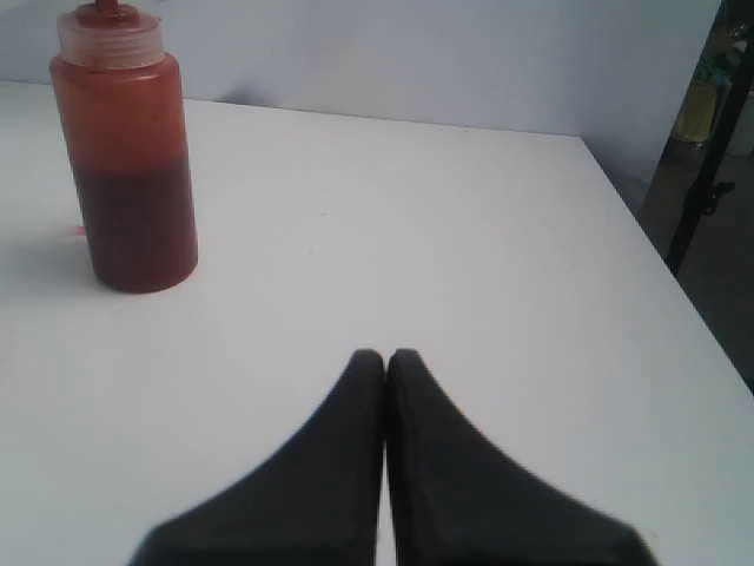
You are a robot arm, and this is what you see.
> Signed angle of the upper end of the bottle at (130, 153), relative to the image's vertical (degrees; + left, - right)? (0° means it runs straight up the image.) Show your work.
Ends: upper (110, 0); lower (148, 291)
Result: 7
